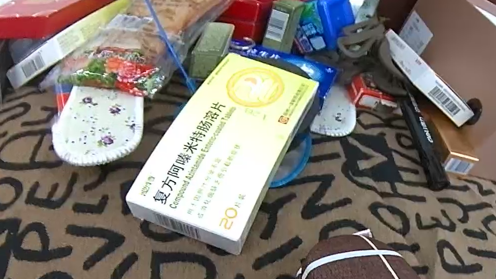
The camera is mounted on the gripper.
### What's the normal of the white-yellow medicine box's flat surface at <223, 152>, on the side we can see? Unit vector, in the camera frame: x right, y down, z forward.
x=0.05, y=-0.61, z=-0.79

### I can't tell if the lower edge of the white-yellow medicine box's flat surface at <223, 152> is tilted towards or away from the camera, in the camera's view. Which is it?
towards the camera

